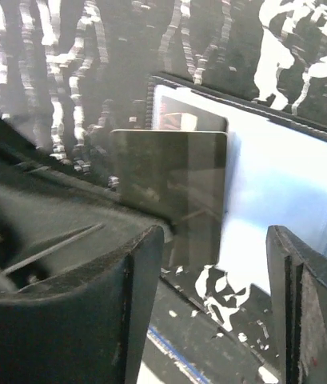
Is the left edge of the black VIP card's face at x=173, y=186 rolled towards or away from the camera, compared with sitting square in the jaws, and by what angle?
Towards the camera by 6°.
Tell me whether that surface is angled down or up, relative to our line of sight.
Down.
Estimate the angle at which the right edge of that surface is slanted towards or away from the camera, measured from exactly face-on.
Towards the camera by 1°.
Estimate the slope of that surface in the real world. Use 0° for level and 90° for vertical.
44°.
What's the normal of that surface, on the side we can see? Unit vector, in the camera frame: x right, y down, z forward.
(-0.05, 0.51, -0.86)
